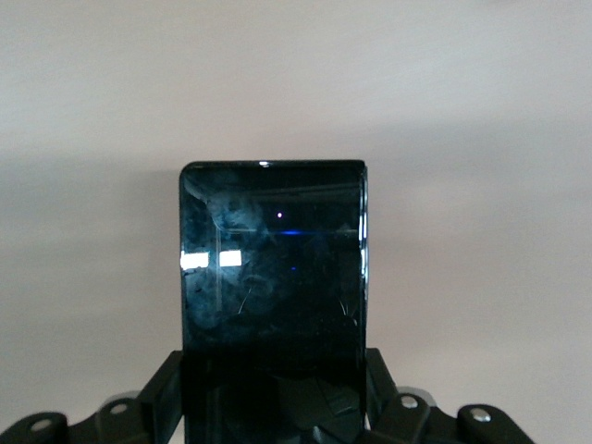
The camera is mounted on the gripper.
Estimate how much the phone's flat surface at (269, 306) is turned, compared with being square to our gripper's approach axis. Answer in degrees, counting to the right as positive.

1

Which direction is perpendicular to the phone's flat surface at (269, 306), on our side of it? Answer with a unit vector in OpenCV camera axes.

[0.01, 0.02, -1.00]

